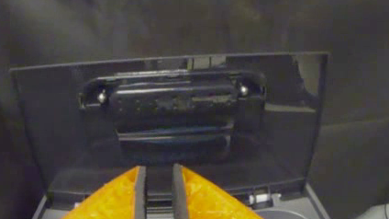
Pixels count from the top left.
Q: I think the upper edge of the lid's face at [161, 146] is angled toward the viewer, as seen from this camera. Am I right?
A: yes
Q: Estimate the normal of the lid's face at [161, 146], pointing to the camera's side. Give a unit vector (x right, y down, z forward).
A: x=0.11, y=0.46, z=-0.88
